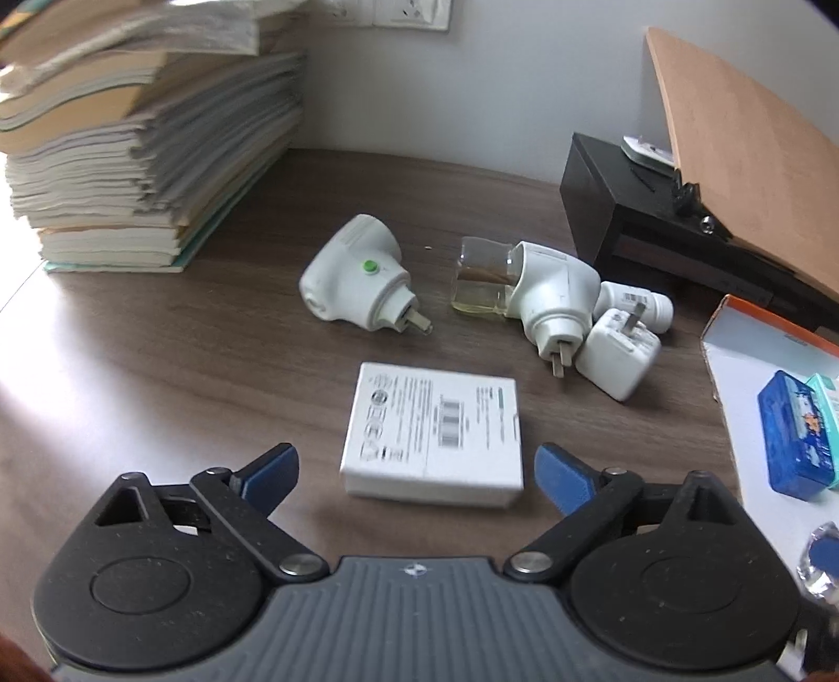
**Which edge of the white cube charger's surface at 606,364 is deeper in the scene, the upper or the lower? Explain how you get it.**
Normal (right, down, forward): (-0.66, 0.51, -0.55)
Result: Lower

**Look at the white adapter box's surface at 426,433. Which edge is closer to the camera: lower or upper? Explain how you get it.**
Normal (right, down, forward): (0.09, -0.67, -0.73)
Result: Lower

